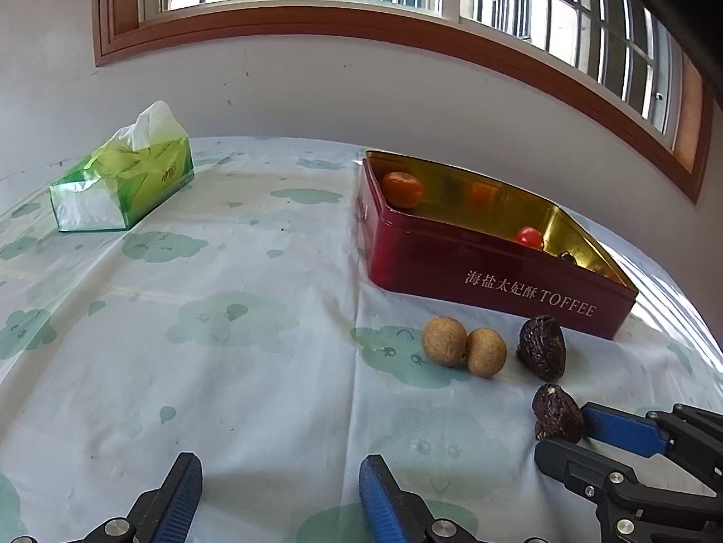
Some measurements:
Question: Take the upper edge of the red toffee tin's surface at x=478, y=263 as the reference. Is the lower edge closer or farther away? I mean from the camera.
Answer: Farther away.

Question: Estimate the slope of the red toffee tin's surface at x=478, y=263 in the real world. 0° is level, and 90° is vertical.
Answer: 88°.

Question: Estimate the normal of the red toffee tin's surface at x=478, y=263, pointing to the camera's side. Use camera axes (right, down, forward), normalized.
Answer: [0.03, 0.51, -0.86]

